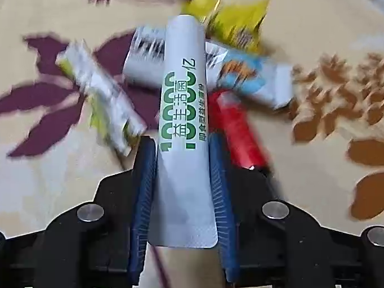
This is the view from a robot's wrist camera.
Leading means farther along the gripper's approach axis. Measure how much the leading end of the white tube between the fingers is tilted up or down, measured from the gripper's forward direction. Up by 35°
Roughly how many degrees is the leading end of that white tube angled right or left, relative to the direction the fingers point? Right by 2°
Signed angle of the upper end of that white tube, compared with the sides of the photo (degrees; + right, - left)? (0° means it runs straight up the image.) 1
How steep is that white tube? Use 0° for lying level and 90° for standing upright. 8°
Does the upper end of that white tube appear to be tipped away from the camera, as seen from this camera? Yes
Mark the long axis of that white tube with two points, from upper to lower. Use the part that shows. (x=186, y=14) and (x=181, y=247)
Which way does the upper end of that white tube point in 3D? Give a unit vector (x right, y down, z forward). (0.00, -0.90, 0.44)
